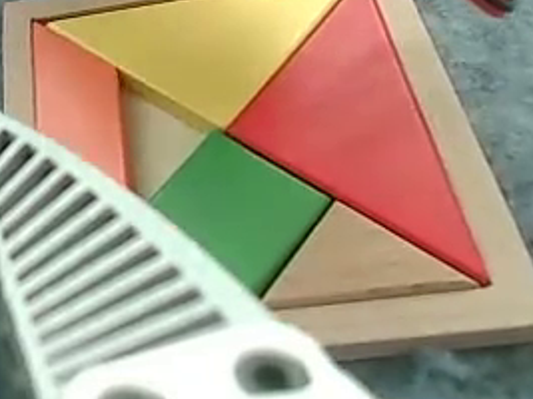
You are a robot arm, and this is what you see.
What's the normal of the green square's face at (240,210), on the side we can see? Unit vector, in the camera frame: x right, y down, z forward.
(-0.02, -0.50, -0.86)
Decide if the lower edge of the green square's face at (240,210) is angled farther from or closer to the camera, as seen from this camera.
Closer.
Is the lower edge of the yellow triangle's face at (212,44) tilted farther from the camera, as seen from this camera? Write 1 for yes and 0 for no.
0
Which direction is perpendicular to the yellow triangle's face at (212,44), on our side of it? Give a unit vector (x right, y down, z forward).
(-0.02, -0.49, -0.87)
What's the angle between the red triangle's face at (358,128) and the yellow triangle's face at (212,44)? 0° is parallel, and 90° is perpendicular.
1 degree.
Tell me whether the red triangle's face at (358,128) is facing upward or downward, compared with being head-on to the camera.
Up.
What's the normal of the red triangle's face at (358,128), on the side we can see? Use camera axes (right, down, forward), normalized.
(-0.01, -0.50, -0.87)
